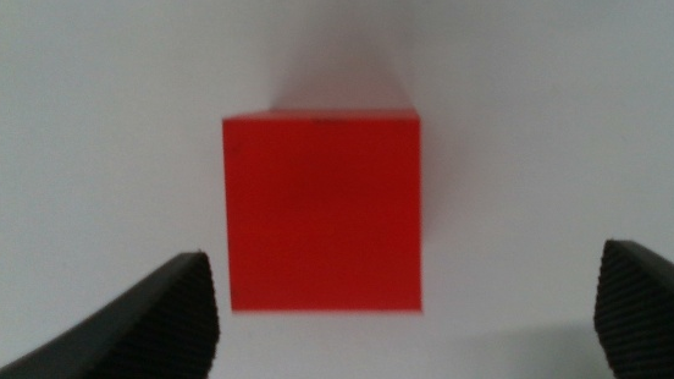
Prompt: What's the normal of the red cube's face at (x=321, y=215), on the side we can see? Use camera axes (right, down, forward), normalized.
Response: (-0.05, 0.17, -0.98)

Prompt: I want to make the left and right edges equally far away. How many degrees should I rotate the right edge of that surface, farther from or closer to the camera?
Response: Turn it 5 deg farther from the camera.

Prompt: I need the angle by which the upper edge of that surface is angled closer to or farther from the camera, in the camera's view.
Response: 12 deg closer.

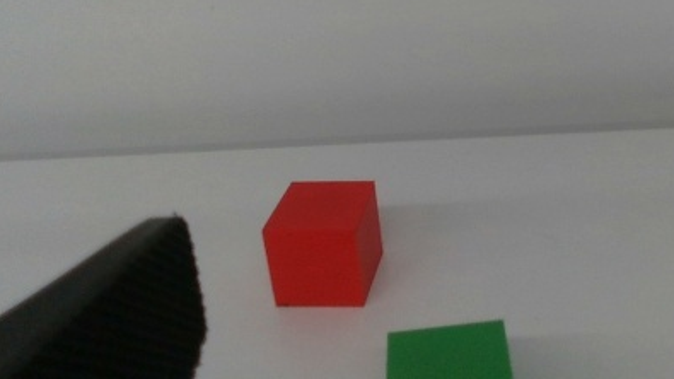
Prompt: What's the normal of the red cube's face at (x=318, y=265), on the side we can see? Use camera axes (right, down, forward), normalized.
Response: (-0.24, 0.52, -0.82)

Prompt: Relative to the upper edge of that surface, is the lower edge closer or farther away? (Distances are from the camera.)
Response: Farther away.

